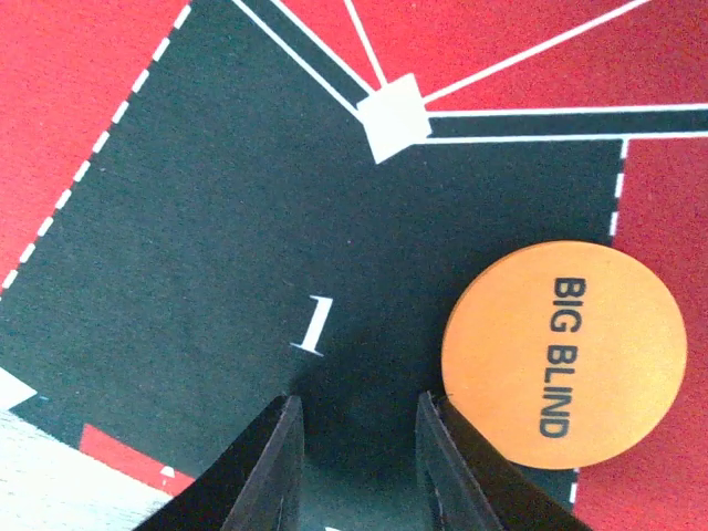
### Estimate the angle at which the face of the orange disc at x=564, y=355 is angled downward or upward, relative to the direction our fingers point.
14° up

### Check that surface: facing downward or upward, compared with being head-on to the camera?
down

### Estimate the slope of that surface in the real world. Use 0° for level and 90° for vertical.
2°

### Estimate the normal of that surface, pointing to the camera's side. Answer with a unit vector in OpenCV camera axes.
(-0.08, 0.19, -0.98)

